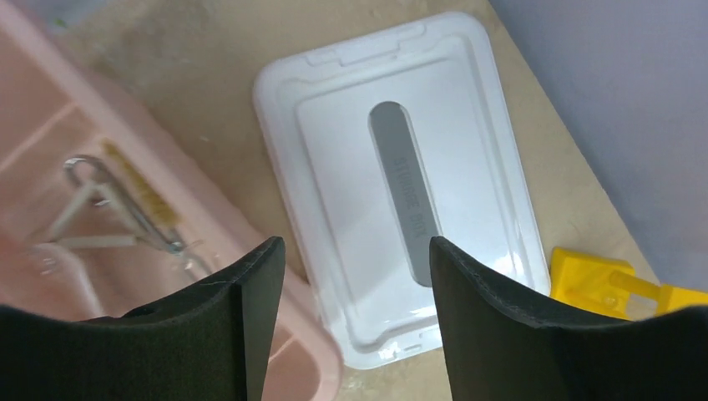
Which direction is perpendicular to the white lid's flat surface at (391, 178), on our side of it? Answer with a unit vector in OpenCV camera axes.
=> x=0.03, y=0.05, z=-1.00
